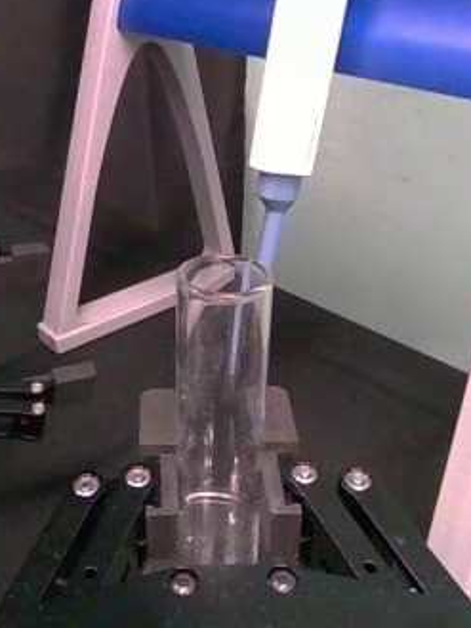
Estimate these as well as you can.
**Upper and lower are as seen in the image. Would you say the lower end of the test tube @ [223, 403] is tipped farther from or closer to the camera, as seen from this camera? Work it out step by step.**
Ends: lower [216, 566]; upper [230, 256]
Axis, upper to lower (right, down, forward): (-0.05, 0.92, 0.39)
Result: farther from the camera

